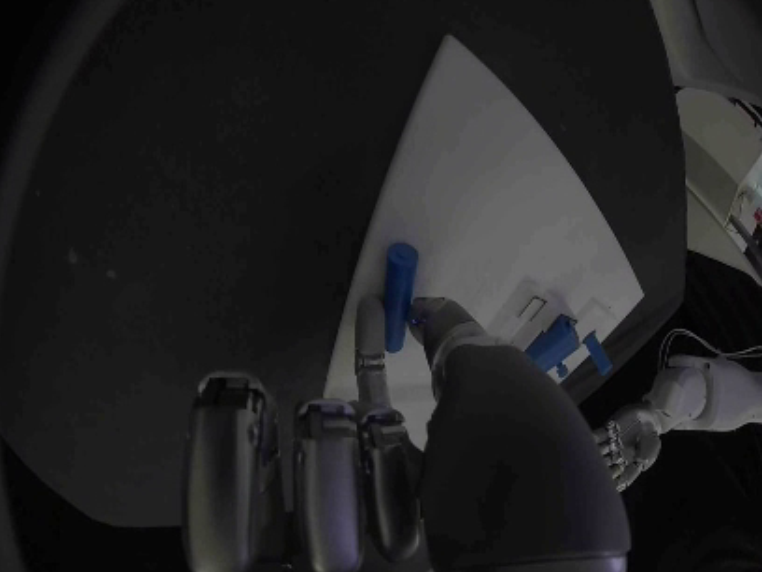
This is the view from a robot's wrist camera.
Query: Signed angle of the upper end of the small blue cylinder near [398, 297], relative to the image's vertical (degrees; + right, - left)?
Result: 6
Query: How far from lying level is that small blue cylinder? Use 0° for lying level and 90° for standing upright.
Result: 1 degree.
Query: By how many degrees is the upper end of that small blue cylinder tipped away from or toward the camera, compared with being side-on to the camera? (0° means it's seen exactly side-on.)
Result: 40 degrees toward the camera.
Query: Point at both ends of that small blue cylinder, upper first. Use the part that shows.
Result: [404, 242] and [392, 352]
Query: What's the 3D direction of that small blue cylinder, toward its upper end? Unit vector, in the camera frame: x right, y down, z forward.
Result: x=0.05, y=-0.80, z=-0.60
